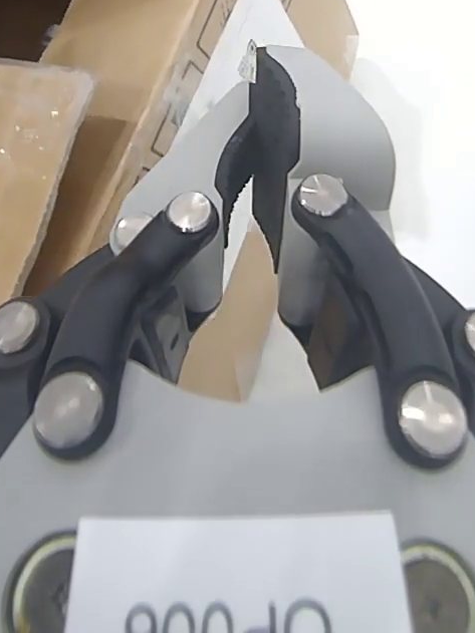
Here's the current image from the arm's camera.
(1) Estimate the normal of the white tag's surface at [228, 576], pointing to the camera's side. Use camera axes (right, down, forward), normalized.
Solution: (-0.03, -0.53, -0.85)
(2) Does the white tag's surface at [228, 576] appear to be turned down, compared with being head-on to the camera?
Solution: No.
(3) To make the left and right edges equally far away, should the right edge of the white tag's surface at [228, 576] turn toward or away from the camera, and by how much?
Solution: Turn it away from the camera by 2 degrees.
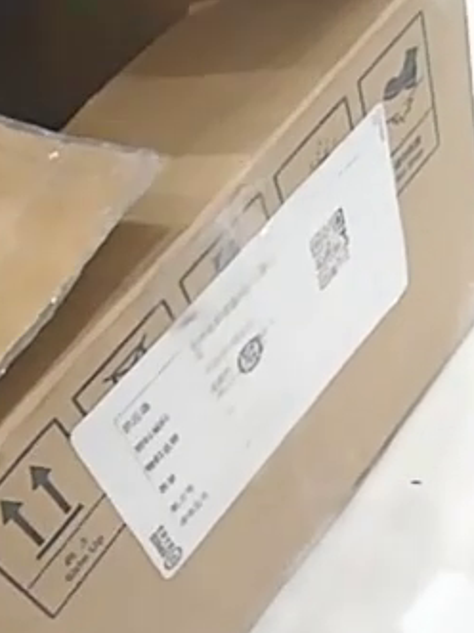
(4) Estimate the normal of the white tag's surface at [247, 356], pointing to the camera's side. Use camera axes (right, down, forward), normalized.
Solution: (0.73, 0.37, -0.58)
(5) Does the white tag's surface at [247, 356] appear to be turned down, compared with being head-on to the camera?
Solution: Yes.
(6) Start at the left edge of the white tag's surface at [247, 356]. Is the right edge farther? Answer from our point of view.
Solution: Yes.
